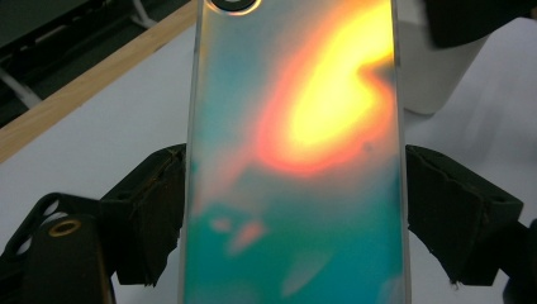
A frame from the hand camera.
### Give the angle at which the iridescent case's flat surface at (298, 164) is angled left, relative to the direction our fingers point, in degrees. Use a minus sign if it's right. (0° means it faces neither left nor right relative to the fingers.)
0

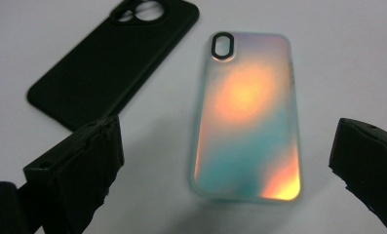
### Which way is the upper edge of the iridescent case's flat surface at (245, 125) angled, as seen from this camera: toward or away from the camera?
Away.

